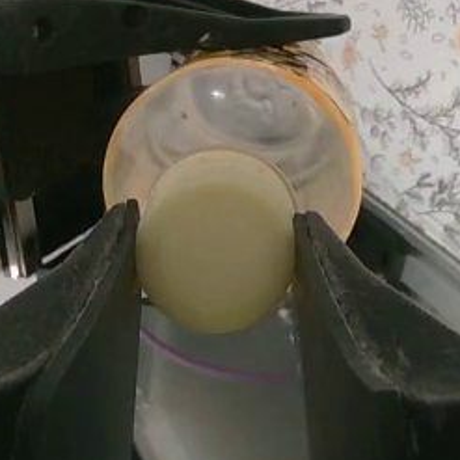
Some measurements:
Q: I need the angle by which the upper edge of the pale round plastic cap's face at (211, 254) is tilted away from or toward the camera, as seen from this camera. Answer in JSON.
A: {"direction": "toward", "degrees": 20}
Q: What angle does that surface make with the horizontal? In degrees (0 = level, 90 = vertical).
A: 65 degrees
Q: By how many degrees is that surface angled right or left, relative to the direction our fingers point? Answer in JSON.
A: {"direction": "right", "degrees": 4}
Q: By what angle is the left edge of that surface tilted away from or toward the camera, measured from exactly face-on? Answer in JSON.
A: {"direction": "toward", "degrees": 2}
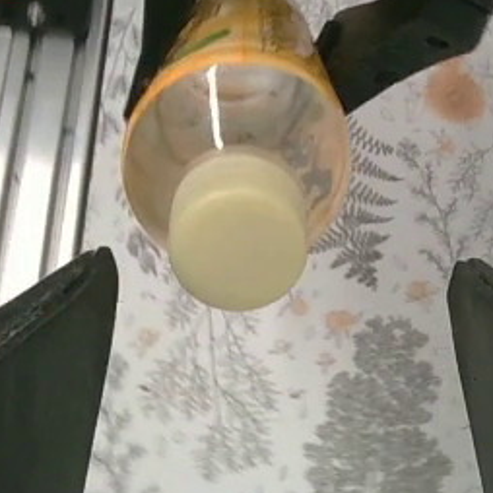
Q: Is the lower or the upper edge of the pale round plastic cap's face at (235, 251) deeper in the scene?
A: lower
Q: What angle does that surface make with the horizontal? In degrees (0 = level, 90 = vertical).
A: 45 degrees
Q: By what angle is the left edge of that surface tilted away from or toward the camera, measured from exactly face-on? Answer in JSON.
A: {"direction": "toward", "degrees": 1}
